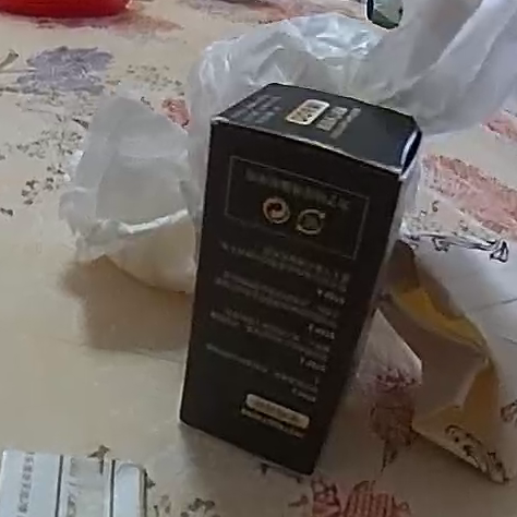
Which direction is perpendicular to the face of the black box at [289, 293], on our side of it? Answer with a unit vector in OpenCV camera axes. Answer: (-0.32, 0.44, -0.84)
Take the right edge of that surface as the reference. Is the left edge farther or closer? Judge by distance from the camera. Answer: farther
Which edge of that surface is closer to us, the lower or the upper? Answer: upper
